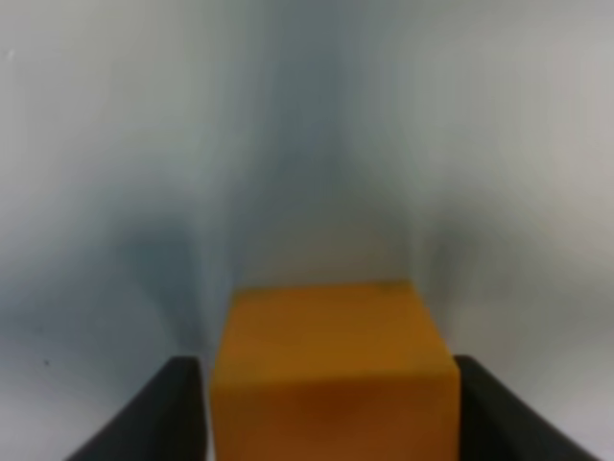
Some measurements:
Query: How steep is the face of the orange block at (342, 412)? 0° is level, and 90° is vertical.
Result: 10°
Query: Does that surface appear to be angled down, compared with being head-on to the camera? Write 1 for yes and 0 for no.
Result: 1
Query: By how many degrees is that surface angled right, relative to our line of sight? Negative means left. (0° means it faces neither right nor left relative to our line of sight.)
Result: 8
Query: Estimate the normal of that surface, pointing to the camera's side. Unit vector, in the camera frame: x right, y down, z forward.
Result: [0.07, 0.12, -0.99]
